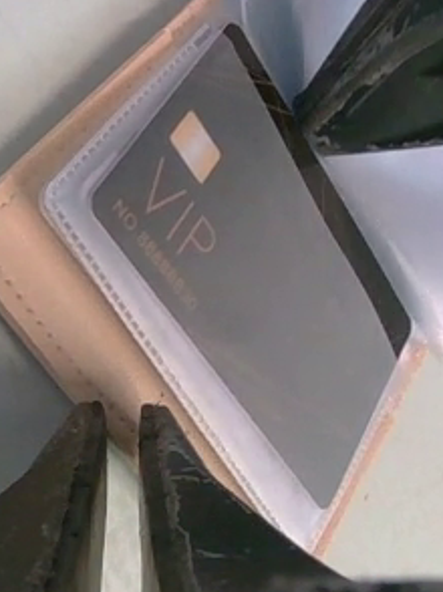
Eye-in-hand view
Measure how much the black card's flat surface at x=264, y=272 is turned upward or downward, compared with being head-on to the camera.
6° upward
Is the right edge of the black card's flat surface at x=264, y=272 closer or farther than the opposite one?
farther
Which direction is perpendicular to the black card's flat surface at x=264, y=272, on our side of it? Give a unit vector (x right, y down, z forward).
[0.71, -0.05, -0.70]
